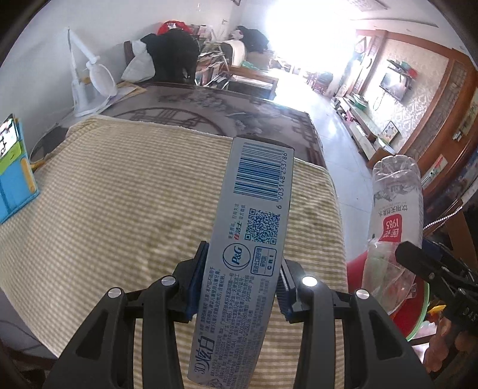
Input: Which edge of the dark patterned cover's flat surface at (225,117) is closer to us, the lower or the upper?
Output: The lower edge
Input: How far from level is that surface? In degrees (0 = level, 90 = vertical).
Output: 0 degrees
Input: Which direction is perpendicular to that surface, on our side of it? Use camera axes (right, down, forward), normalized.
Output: x=0.19, y=-0.62, z=-0.76
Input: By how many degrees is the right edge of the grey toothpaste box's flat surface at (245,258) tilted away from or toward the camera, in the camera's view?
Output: Away from the camera by 4 degrees
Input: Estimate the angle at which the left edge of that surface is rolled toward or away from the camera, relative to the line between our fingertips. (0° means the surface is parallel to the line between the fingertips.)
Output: Toward the camera by 2 degrees
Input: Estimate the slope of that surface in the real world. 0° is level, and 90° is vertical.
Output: 24 degrees
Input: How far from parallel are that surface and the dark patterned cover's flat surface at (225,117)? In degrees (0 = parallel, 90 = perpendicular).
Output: 24 degrees
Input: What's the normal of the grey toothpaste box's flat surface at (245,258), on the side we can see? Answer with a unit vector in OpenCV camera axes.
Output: x=0.04, y=-0.28, z=-0.96
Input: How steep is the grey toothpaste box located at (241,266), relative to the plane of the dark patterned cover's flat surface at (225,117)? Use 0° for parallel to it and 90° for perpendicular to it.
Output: 23 degrees
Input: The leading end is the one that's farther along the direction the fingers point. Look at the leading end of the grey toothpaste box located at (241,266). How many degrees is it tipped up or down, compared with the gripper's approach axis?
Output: Up by 60 degrees
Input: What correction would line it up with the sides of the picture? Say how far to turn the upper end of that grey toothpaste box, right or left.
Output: Turn it left by 12 degrees
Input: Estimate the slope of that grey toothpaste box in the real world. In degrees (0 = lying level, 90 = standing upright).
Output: 23 degrees
